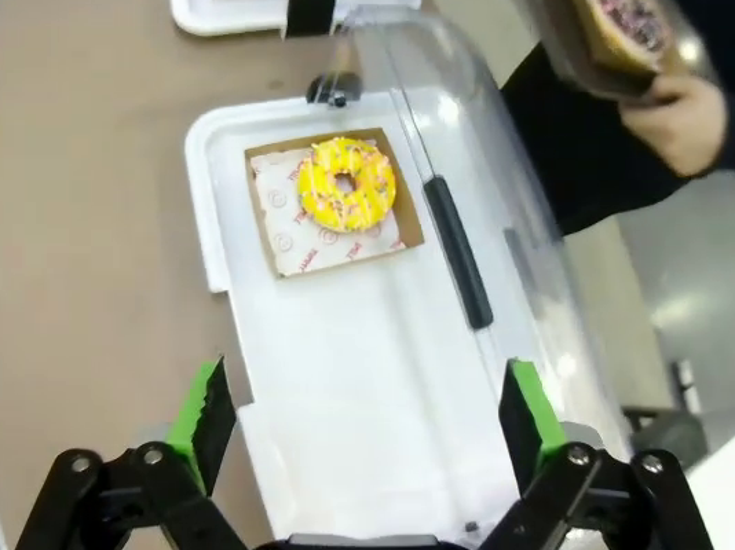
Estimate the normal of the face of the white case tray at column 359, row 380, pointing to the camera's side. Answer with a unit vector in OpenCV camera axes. [0.26, -0.27, -0.93]
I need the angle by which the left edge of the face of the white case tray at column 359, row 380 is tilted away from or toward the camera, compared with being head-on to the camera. 14° toward the camera
